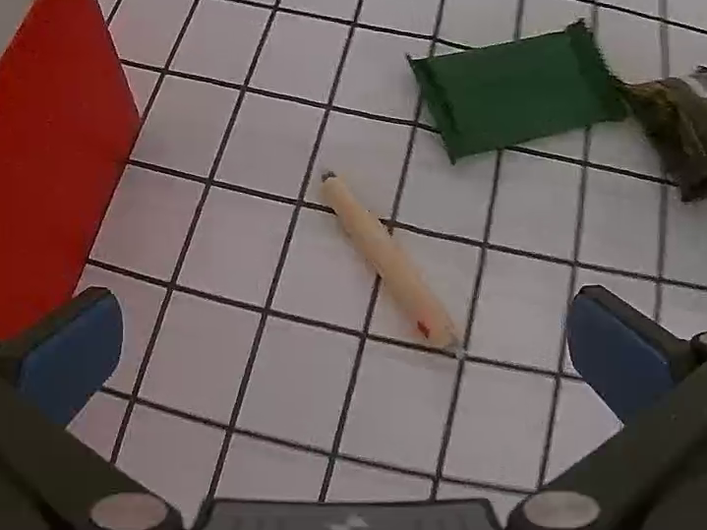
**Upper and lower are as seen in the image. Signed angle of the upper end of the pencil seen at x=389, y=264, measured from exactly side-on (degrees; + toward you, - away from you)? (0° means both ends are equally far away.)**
-17

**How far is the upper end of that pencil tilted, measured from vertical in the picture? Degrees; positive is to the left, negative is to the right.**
36

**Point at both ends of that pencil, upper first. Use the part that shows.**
x=323, y=173 and x=456, y=353

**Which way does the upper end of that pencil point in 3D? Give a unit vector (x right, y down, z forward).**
(-0.55, -0.78, 0.30)

